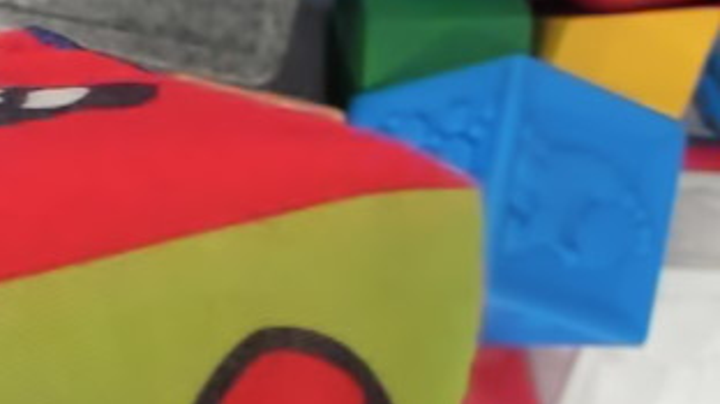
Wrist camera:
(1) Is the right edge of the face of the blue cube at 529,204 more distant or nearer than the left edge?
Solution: more distant
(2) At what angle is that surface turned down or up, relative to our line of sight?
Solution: down by 1°
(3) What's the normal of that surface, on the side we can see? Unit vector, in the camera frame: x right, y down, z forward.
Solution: [0.60, 0.00, -0.80]
